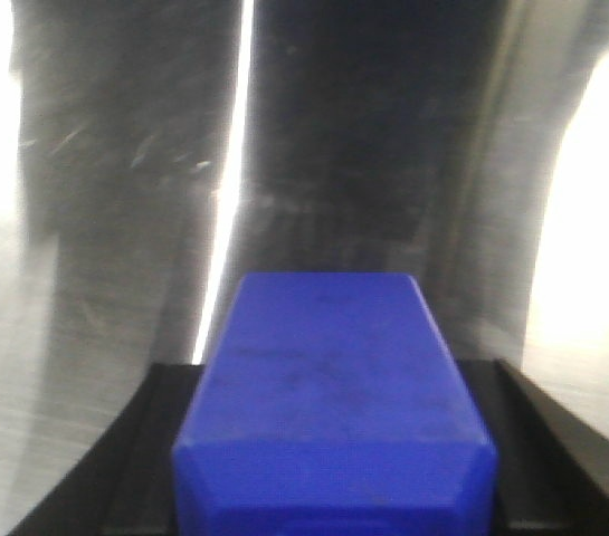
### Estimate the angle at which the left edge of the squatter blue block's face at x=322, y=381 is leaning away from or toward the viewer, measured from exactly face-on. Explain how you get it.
Normal (right, down, forward): x=-0.04, y=-0.92, z=-0.39
Result: away by 3 degrees

